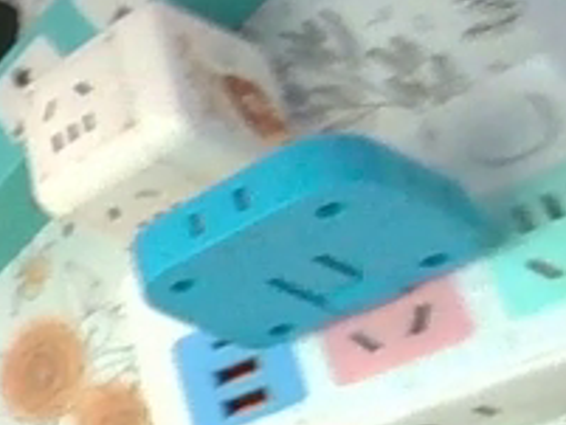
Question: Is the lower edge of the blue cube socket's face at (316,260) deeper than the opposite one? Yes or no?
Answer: Yes.

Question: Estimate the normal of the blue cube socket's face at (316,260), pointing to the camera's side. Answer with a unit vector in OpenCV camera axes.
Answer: [0.24, 0.78, -0.58]

